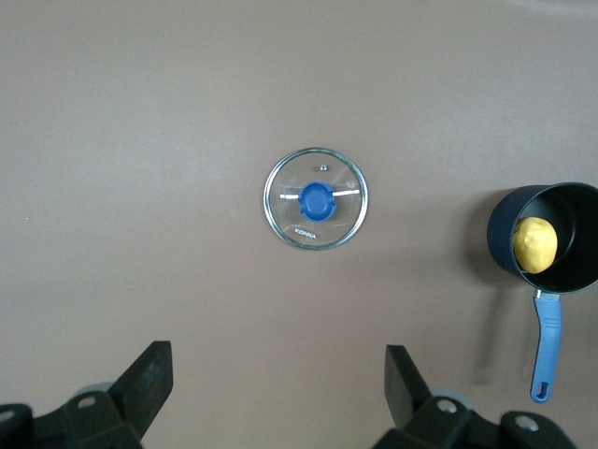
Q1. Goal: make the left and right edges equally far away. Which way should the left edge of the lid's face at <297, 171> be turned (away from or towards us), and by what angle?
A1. 0°

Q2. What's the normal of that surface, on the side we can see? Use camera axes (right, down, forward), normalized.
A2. [0.00, 0.11, -0.99]

